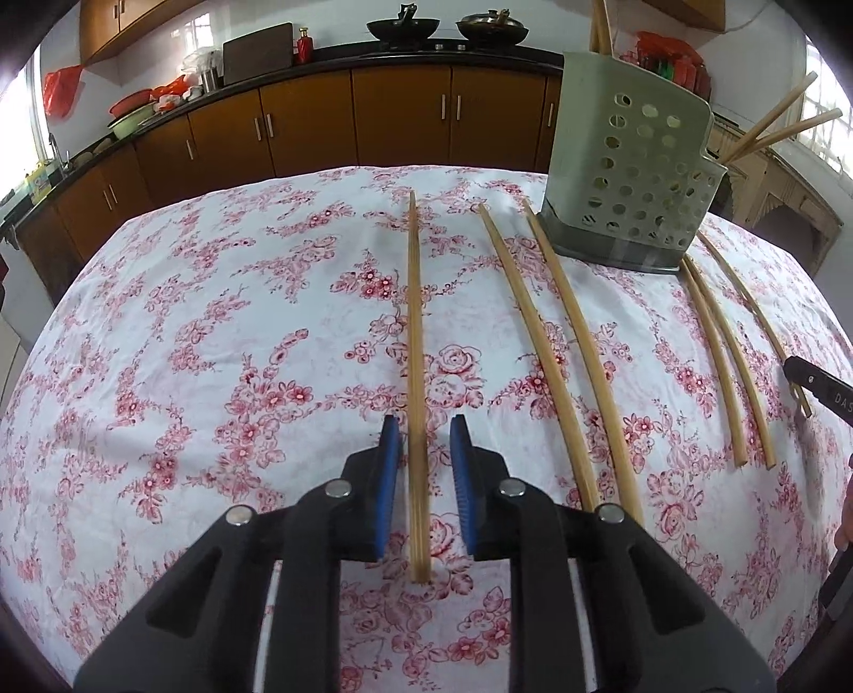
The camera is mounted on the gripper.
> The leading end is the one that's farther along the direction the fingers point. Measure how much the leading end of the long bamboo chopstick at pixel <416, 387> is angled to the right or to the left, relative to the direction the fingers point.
2 deg to the left.
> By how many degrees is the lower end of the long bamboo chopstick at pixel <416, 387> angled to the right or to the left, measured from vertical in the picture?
1 deg to the right.
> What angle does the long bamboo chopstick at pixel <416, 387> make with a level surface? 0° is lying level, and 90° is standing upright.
1 deg.
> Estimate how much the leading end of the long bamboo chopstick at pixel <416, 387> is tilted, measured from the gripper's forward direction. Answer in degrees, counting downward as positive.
-36
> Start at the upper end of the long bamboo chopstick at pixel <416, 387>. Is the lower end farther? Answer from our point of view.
Nope.
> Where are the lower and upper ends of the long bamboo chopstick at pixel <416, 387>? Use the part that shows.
<421, 582> and <413, 190>
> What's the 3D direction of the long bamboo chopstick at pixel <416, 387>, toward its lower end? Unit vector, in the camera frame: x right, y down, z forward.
(0.04, 0.77, -0.63)
